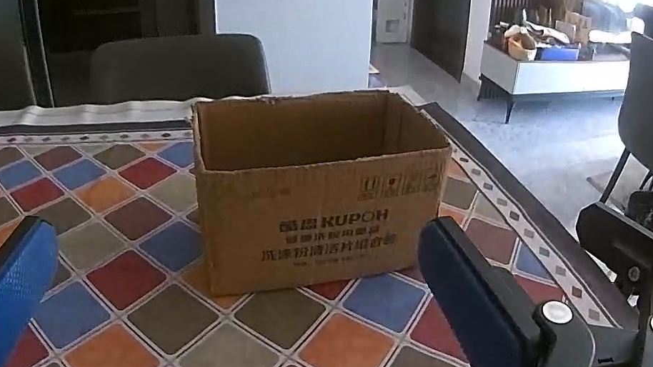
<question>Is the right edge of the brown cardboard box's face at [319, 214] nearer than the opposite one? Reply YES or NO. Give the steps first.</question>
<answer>Normal (right, down, forward): (0.27, 0.56, -0.78)
Result: NO</answer>
